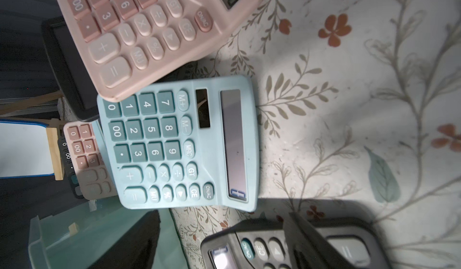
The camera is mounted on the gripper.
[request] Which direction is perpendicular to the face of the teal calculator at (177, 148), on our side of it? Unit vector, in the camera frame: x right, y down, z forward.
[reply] x=0.00, y=0.26, z=-0.97
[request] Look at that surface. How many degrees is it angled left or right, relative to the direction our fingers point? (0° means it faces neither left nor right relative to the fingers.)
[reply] Left by 2 degrees
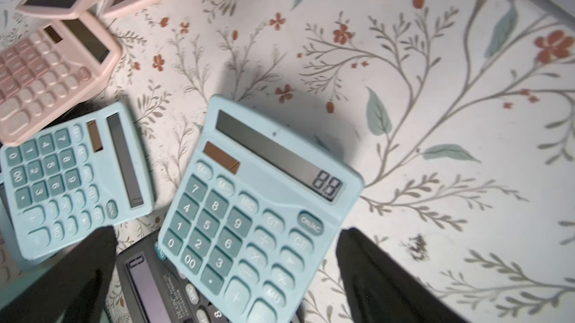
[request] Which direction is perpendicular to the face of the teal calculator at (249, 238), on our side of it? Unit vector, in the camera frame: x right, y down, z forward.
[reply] x=-0.21, y=0.15, z=-0.97
